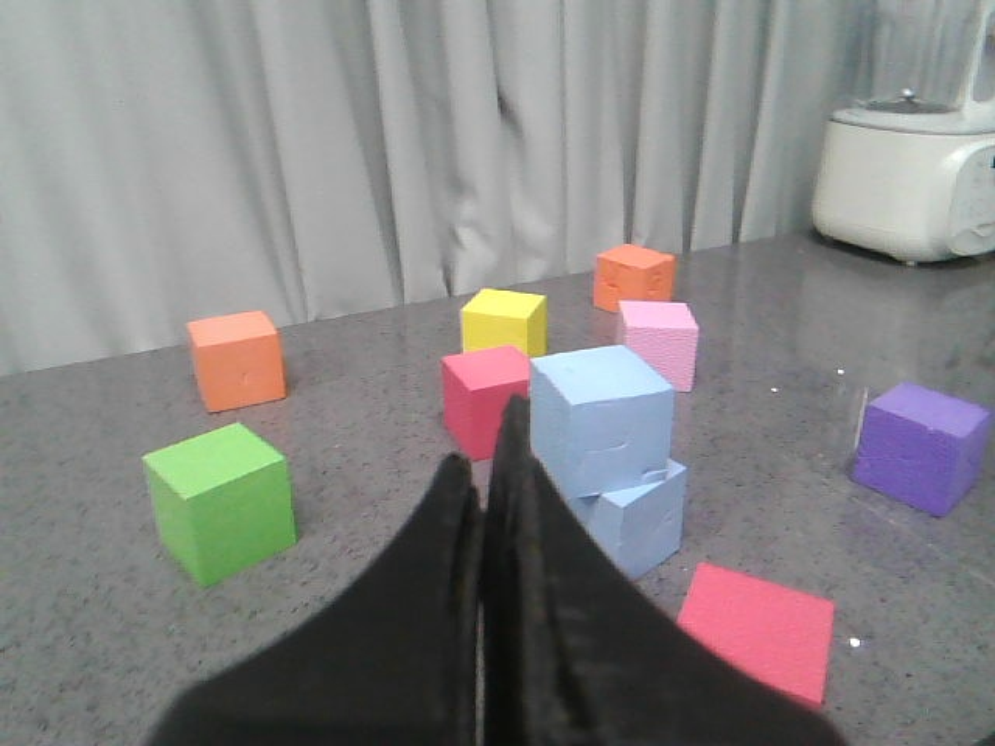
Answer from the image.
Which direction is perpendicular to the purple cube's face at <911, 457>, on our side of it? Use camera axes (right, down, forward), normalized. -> [-0.74, 0.28, -0.62]
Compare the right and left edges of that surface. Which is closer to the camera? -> the right edge
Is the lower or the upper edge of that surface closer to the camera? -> the upper edge
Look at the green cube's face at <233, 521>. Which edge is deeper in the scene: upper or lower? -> the lower edge
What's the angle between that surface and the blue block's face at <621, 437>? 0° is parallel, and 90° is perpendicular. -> 24°
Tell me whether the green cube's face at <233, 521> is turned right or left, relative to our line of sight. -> right
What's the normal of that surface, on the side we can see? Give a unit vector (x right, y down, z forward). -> [0.67, 0.32, -0.67]
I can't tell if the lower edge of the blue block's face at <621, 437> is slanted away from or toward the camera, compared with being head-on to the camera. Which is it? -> away from the camera
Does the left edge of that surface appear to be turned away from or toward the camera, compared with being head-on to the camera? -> toward the camera
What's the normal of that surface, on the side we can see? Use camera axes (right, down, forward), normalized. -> [0.31, 0.43, -0.85]
